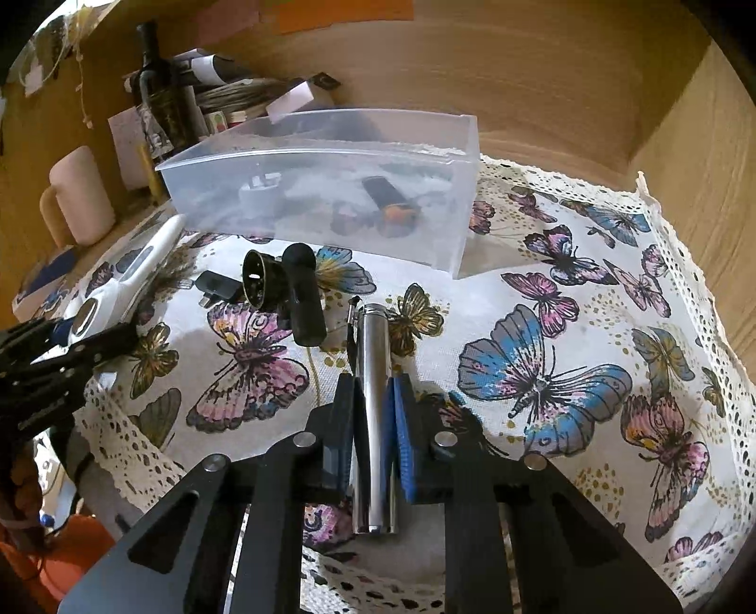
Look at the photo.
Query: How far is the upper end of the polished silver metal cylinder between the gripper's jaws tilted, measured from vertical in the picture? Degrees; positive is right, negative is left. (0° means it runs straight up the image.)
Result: -1
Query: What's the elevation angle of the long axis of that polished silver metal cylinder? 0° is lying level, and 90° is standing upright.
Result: 0°
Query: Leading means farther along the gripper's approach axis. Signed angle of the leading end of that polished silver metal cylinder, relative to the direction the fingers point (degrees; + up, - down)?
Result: 34
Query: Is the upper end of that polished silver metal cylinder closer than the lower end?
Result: No
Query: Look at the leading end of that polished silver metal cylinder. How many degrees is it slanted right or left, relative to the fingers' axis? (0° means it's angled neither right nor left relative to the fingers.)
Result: Left by 1°
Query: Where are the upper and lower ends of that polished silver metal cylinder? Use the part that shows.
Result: (371, 303) and (375, 533)
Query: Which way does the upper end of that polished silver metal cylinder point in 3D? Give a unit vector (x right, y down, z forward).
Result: (-0.03, -0.74, 0.68)
